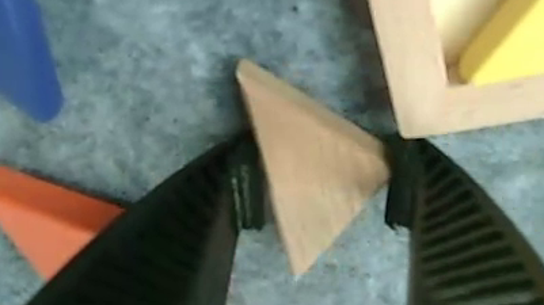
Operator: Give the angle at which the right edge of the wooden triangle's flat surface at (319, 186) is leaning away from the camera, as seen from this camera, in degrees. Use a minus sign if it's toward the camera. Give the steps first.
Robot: Normal (right, down, forward): [-0.07, 0.59, -0.80]
Result: -1
